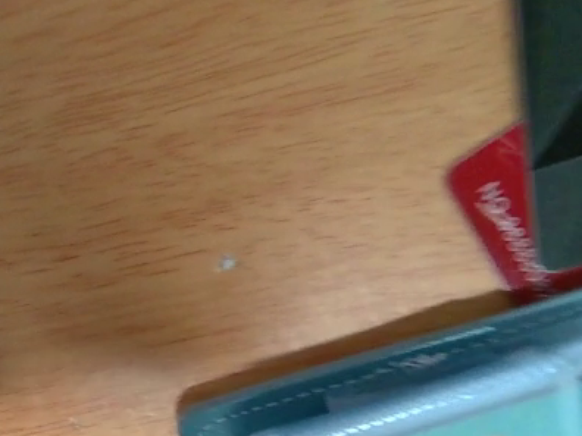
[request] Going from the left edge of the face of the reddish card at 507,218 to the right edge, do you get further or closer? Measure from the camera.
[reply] Further
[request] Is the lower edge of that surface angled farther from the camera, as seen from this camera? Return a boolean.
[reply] True
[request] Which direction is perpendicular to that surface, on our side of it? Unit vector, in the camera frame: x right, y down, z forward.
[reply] x=0.17, y=0.24, z=-0.96
